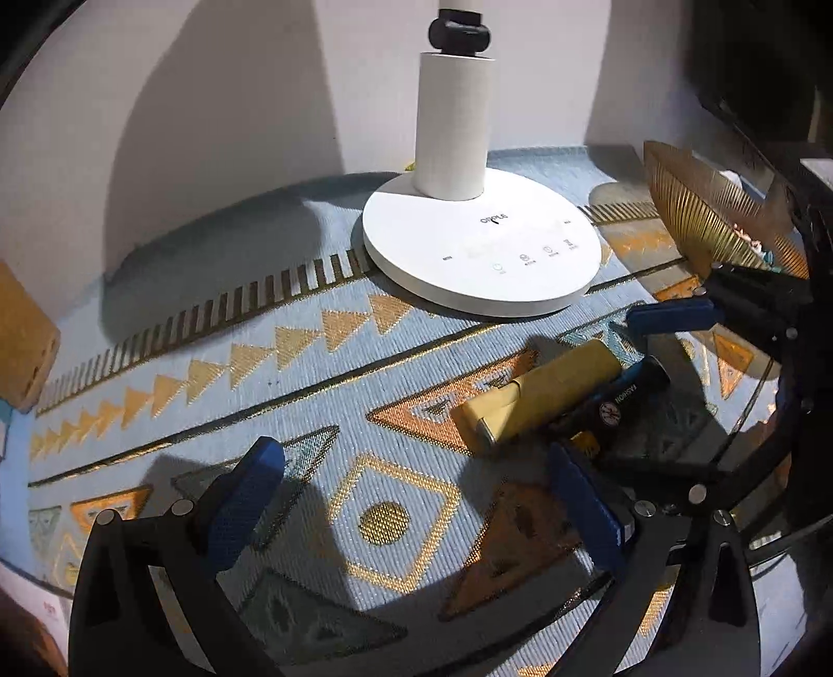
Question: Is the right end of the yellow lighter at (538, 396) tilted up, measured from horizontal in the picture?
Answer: Yes.

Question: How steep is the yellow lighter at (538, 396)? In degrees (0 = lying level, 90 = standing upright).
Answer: 1°.

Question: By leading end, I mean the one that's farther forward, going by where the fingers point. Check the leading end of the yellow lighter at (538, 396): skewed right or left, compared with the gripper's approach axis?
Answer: Right.

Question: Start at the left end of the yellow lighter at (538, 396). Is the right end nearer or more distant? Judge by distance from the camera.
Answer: More distant.

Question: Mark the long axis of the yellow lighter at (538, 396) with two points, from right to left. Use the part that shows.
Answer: (613, 349) and (460, 438)

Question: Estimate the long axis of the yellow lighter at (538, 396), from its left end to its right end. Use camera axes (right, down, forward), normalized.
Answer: x=0.90, y=-0.36, z=0.24

